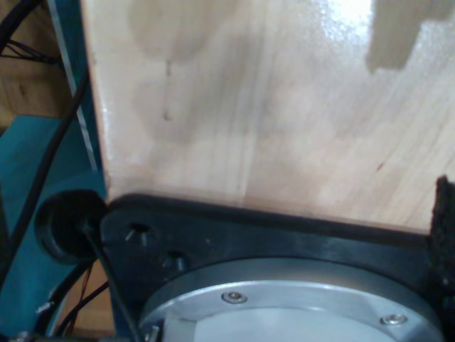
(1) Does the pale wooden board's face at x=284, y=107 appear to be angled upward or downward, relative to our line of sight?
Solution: down
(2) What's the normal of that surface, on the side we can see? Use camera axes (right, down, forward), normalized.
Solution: (-0.09, 0.68, -0.73)
